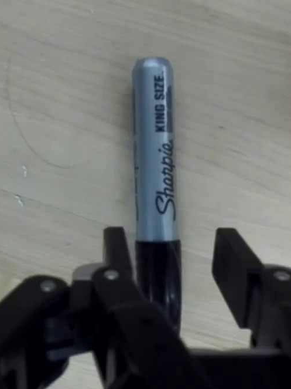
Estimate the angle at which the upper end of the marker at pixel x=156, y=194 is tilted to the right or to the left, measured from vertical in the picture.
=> 2° left
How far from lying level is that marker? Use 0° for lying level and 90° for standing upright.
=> 2°
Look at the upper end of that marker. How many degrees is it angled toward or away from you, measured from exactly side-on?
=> 4° away
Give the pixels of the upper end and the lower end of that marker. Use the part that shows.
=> x=152, y=57 and x=160, y=329
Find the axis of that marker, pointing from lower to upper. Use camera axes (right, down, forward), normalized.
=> [-0.03, -1.00, 0.07]
